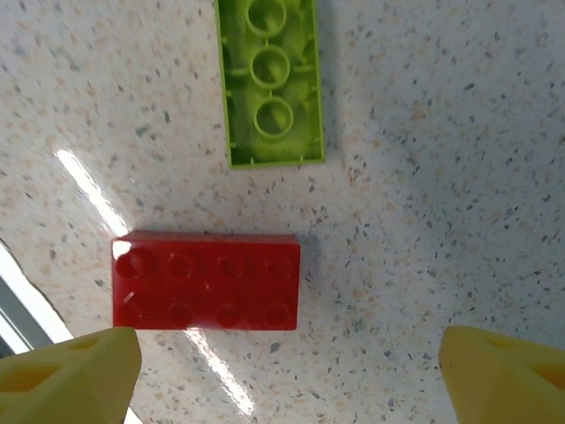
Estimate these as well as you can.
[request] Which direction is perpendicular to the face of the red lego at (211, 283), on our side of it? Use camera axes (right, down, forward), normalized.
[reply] [0.06, 0.08, -0.99]
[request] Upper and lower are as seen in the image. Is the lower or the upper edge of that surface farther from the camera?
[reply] lower
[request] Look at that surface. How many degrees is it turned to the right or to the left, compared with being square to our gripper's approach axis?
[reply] right by 5°
